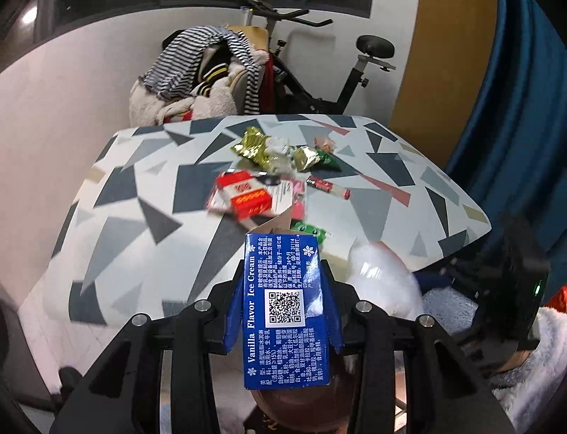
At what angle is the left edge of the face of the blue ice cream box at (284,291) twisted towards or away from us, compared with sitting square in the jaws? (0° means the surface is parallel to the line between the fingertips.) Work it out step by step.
Normal (right, down, forward): (0.12, -0.59, -0.80)
Line between the fingertips: (1.00, 0.01, 0.02)
Result: 6° towards.
